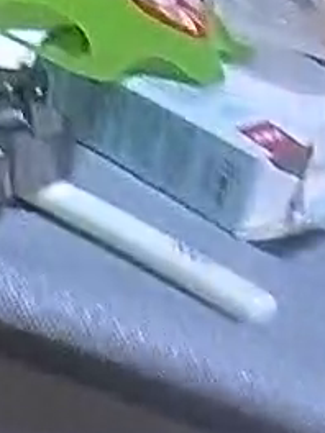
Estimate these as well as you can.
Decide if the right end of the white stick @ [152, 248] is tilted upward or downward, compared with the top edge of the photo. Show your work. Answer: Ends: right [271, 319]; left [29, 182]
Result: Downward.
